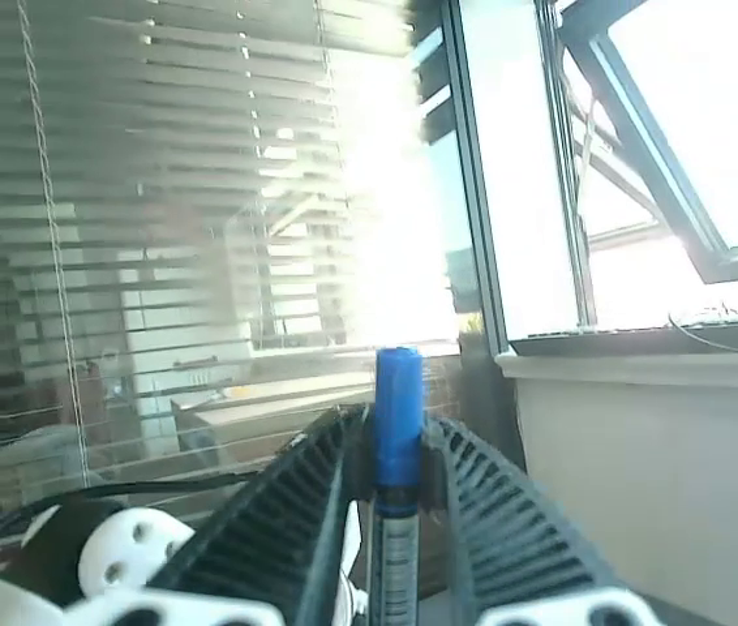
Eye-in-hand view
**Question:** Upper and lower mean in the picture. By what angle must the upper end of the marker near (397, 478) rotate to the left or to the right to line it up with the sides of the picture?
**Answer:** turn it 2° to the left

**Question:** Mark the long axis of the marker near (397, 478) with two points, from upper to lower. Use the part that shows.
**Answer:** (401, 348) and (391, 625)

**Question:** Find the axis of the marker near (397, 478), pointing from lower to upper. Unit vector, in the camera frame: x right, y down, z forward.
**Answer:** [0.03, -1.00, -0.04]

